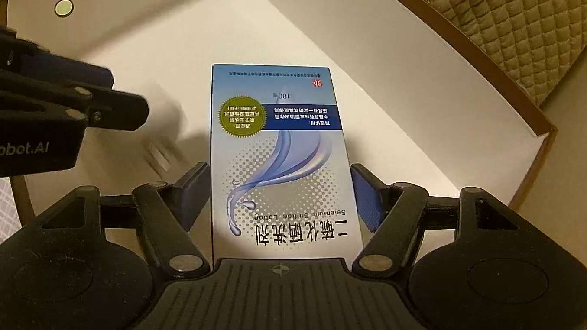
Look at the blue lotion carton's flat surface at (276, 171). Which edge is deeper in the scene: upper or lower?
the upper edge
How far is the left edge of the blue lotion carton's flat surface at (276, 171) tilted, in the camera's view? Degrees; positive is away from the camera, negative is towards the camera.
-7
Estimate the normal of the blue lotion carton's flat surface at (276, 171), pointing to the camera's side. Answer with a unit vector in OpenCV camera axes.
[0.16, -0.34, -0.93]
